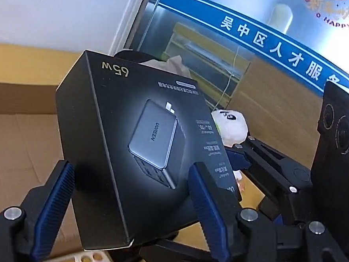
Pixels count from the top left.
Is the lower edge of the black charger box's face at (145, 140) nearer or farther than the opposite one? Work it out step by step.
Normal (right, down, forward): (0.69, -0.39, -0.61)
Result: nearer

